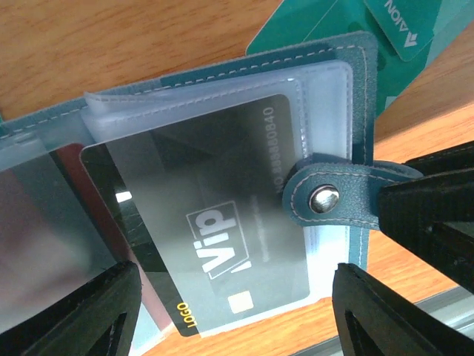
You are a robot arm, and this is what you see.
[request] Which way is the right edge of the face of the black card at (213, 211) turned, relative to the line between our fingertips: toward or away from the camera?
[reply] away from the camera
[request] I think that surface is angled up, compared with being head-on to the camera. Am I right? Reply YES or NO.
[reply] NO
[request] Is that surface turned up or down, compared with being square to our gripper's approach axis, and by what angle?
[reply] down by 5 deg
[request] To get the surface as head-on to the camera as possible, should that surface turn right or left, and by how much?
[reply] turn it left by 10 deg
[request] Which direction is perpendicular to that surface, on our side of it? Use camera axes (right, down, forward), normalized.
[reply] [0.20, 0.51, -0.84]
